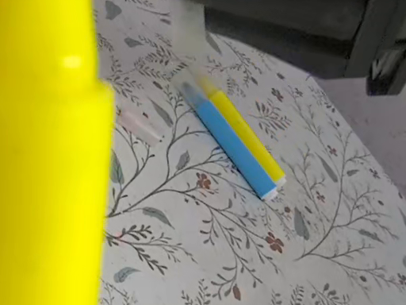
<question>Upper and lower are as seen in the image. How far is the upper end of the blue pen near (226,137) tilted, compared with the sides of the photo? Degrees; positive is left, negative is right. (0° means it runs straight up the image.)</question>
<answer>37</answer>
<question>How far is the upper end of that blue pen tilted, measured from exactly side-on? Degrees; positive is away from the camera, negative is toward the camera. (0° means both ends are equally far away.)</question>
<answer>10</answer>
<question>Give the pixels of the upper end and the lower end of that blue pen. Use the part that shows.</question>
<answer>(181,77) and (272,197)</answer>
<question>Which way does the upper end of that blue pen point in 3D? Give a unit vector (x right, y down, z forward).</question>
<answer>x=-0.60, y=-0.78, z=0.18</answer>
